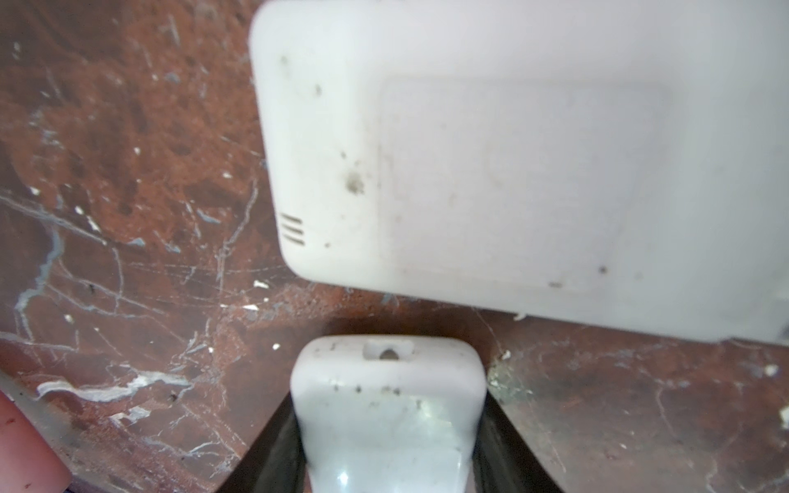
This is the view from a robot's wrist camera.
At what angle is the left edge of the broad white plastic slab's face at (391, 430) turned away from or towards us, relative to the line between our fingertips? Away by 2 degrees.
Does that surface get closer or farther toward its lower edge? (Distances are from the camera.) Farther.
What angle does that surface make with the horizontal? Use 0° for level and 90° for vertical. 12 degrees.
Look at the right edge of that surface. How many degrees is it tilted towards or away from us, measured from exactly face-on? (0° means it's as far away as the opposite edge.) Towards by 2 degrees.
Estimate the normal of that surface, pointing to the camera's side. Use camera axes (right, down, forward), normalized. [-0.01, 0.33, -0.94]
